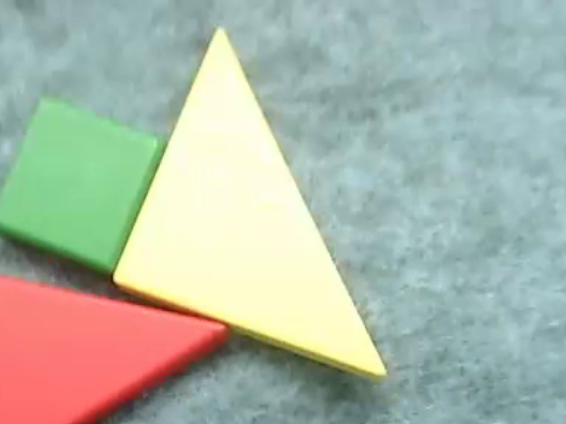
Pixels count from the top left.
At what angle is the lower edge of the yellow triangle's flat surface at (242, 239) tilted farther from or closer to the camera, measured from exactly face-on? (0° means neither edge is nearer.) Closer by 17 degrees
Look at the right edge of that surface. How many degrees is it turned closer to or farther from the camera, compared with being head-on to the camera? Closer by 4 degrees
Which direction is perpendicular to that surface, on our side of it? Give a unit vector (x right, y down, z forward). [-0.01, -0.34, -0.94]
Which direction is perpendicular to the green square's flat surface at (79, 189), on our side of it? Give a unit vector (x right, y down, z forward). [0.03, -0.30, -0.95]
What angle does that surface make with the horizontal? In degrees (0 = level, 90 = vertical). 1 degree
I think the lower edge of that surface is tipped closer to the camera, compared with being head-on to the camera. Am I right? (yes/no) Yes
